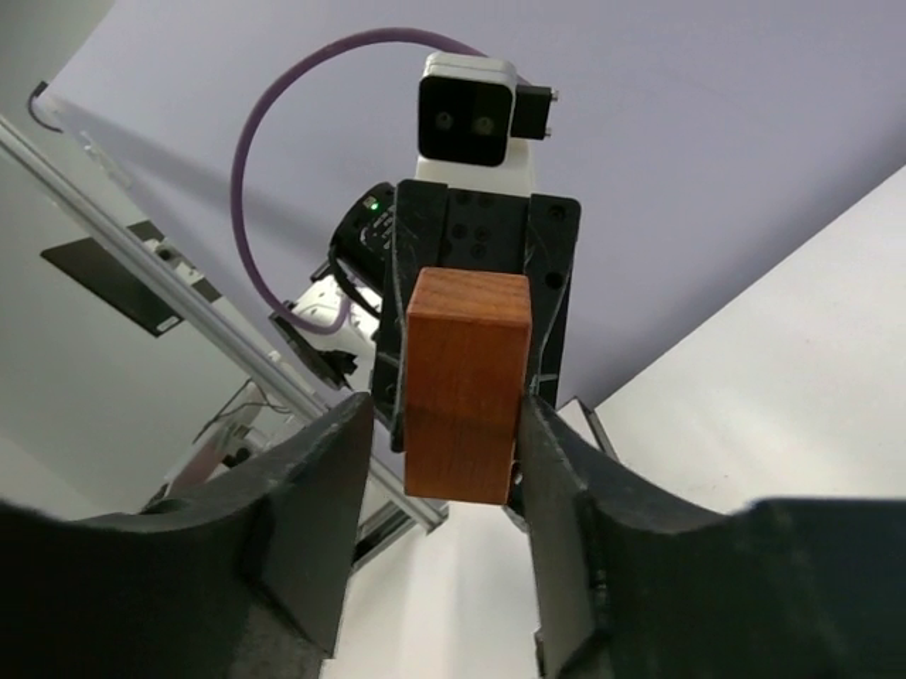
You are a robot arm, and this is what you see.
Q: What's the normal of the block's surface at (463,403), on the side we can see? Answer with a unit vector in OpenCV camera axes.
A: [-0.12, 0.48, -0.87]
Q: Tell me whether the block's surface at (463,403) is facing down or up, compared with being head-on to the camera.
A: down
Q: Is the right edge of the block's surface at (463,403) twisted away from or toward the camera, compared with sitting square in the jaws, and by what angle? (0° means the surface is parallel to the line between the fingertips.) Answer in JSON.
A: {"direction": "toward", "degrees": 5}
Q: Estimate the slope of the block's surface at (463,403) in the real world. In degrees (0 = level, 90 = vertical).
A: 87°
